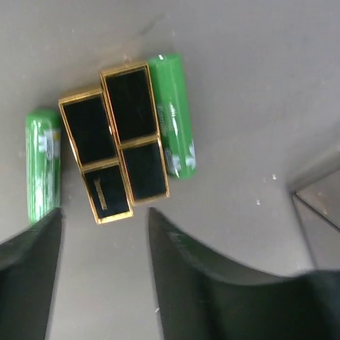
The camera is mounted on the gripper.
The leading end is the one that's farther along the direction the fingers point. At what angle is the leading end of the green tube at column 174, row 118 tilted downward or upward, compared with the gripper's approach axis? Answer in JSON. {"direction": "up", "degrees": 67}
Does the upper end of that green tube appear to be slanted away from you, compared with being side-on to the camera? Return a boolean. False
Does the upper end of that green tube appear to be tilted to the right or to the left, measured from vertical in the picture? Left.
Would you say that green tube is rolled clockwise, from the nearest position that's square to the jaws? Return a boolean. False
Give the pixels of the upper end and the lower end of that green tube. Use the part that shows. column 164, row 53 and column 183, row 179
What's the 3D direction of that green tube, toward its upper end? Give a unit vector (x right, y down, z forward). x=-0.14, y=-0.87, z=-0.46
